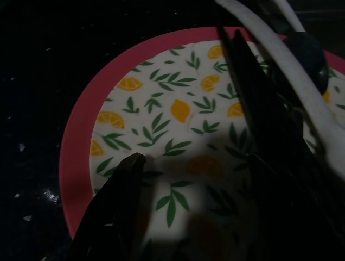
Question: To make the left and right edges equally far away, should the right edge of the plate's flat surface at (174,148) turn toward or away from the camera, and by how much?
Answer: Turn it toward the camera by 5°

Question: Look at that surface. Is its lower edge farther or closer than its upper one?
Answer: Closer

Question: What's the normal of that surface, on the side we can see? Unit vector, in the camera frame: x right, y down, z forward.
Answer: (0.07, -0.54, -0.84)

